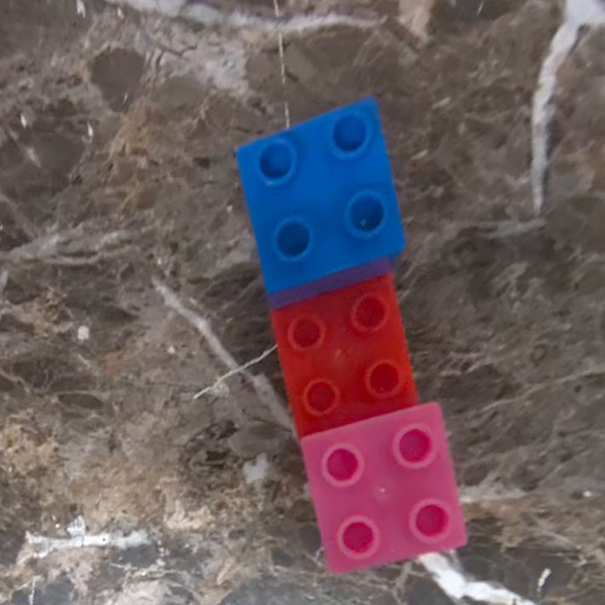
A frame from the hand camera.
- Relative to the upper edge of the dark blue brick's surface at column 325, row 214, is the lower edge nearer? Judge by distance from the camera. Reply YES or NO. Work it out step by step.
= Normal (right, down, forward): [-0.01, -0.17, -0.98]
Result: YES
